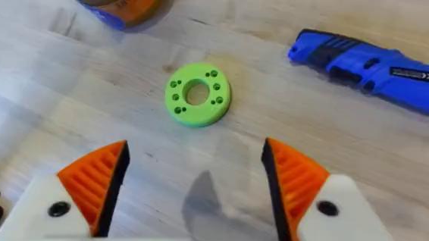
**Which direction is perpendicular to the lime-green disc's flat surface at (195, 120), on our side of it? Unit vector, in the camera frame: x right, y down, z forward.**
(-0.14, -0.23, -0.96)

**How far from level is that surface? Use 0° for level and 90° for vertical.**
0°

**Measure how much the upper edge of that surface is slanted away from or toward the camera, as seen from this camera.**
away from the camera by 14°

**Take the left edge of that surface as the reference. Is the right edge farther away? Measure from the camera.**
no

